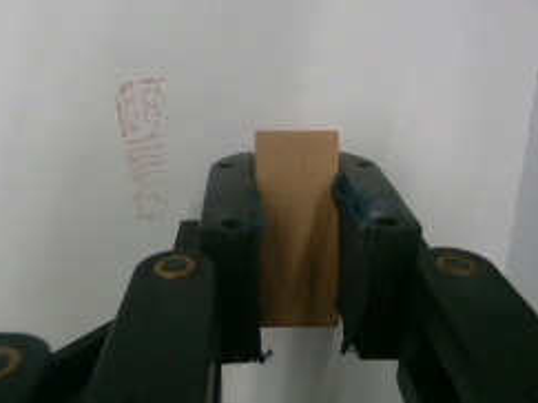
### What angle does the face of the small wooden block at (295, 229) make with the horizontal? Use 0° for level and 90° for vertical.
9 deg.

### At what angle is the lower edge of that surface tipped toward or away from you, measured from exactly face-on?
9 deg away.

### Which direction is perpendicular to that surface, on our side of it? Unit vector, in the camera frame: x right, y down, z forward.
x=-0.03, y=0.10, z=-0.99

